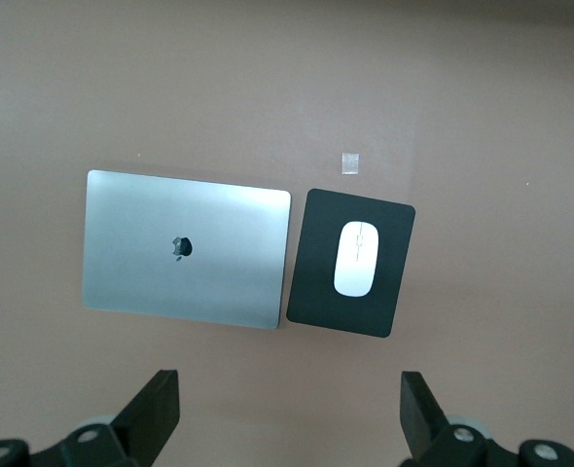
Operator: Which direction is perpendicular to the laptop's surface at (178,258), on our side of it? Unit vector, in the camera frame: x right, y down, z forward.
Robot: (-0.09, 0.12, -0.99)
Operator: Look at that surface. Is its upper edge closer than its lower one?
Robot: Yes.
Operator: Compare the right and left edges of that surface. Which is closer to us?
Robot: The right edge.
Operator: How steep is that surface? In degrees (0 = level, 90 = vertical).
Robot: 1°.
